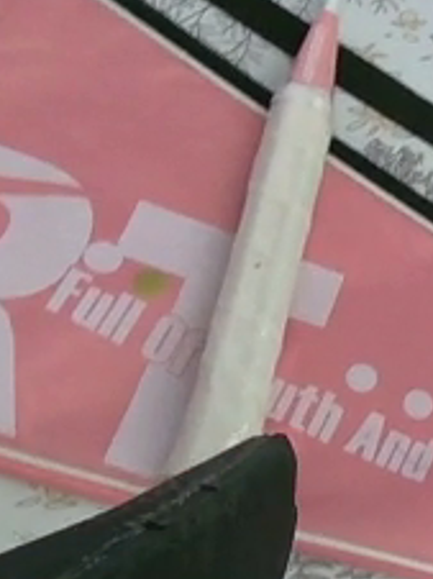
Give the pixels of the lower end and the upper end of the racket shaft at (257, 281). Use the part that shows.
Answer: (205, 480) and (310, 85)
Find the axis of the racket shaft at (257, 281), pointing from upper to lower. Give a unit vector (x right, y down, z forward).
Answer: [-0.24, 0.90, -0.37]
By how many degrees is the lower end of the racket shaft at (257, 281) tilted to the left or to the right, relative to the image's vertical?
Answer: 15 deg to the left
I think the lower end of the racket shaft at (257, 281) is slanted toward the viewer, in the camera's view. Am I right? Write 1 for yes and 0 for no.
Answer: 1
